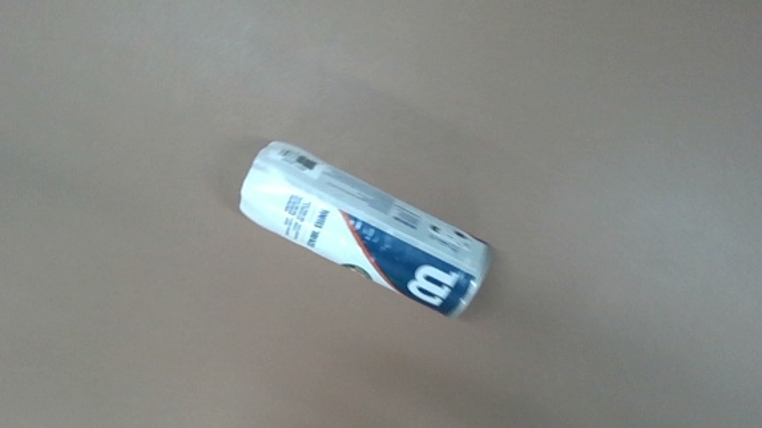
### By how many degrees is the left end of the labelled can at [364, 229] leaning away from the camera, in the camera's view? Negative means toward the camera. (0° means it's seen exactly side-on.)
4

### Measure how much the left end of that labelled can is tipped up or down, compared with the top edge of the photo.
27° up

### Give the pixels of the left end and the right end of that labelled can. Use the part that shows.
[248, 171] and [479, 286]

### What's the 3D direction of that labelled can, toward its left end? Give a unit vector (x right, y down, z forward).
[-0.89, -0.44, 0.05]

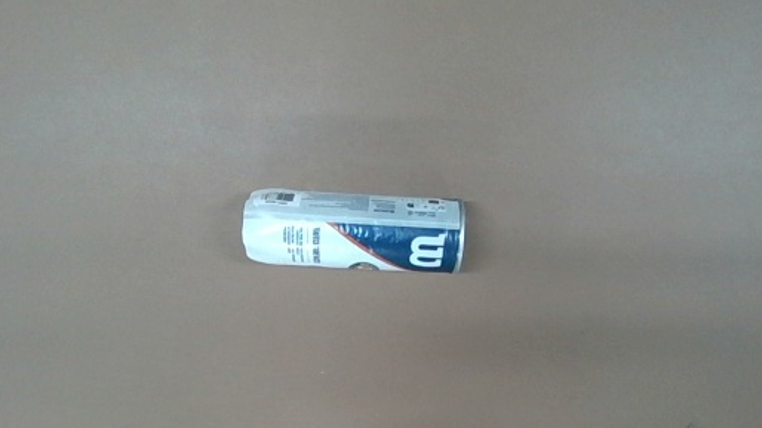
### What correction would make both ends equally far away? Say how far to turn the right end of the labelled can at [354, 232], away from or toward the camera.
turn it 6° away from the camera

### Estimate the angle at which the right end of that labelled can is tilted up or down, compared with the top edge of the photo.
2° down

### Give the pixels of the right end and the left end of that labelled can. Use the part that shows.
[464, 237] and [242, 228]

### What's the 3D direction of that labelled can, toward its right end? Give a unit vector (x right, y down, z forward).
[1.00, 0.04, -0.06]

